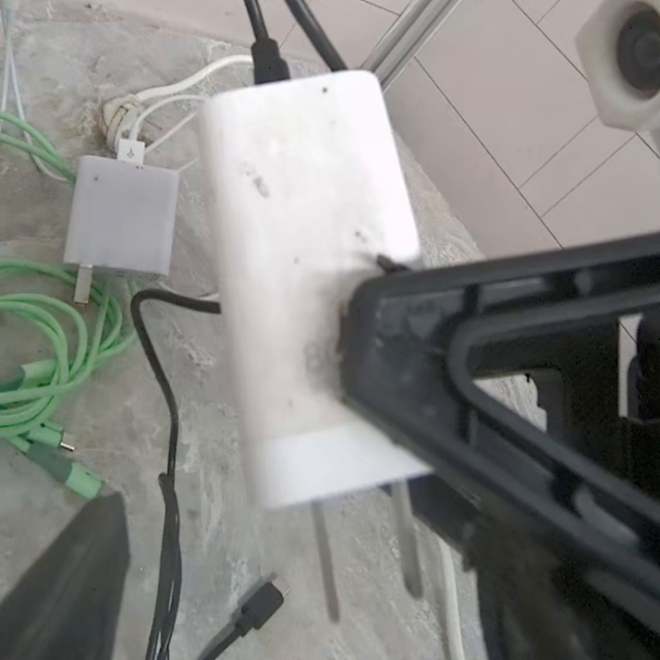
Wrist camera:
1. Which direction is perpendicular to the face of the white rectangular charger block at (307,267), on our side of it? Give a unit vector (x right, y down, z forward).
x=0.08, y=-0.09, z=-0.99
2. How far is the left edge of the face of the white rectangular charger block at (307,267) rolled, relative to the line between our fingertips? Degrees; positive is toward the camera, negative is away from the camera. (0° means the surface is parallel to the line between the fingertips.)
2
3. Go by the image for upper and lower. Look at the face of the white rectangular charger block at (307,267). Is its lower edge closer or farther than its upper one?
Closer
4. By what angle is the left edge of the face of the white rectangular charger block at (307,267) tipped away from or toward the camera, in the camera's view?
Toward the camera by 3°
